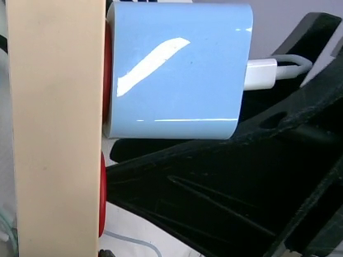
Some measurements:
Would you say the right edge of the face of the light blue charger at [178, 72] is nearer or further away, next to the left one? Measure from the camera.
further away

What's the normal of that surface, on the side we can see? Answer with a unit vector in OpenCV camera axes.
x=0.31, y=0.13, z=-0.94

